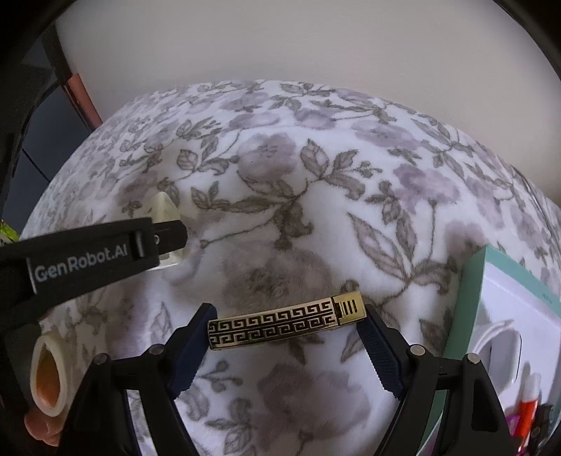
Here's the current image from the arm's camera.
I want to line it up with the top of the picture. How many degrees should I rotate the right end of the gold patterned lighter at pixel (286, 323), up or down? Turn it 12 degrees down.
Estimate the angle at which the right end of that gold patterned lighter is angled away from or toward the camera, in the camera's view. 3 degrees away.
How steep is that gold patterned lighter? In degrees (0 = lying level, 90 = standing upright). 7 degrees.
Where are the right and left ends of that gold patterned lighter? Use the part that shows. (363, 303) and (208, 336)
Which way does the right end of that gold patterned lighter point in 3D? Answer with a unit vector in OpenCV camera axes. [0.98, -0.18, 0.10]
